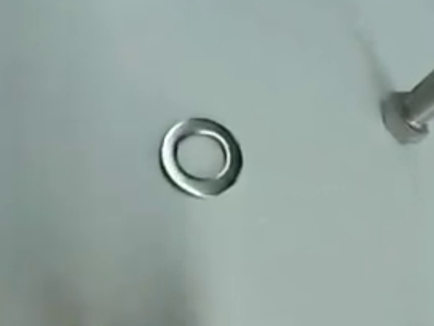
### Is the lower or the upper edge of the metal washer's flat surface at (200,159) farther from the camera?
The upper edge

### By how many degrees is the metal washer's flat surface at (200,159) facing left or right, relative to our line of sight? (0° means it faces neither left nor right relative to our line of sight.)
Right by 11 deg

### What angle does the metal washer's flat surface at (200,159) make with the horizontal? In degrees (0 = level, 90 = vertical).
0 deg

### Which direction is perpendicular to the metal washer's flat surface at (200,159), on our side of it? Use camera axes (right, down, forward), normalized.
x=0.22, y=-0.39, z=-0.89

